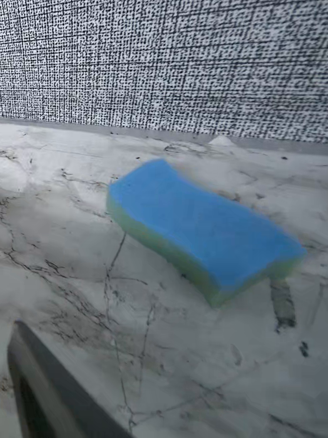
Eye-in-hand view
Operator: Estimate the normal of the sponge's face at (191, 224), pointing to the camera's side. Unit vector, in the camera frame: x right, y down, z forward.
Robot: (0.10, -0.56, -0.82)
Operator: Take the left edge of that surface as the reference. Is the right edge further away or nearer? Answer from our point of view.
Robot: further away
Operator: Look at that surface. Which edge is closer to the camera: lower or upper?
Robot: the lower edge
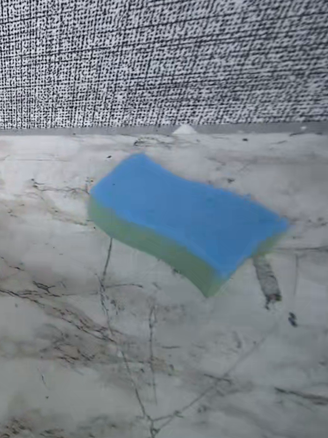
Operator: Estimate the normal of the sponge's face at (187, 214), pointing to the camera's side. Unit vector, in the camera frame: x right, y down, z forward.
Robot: (0.18, -0.60, -0.78)
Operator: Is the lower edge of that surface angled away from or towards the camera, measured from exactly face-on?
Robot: towards the camera
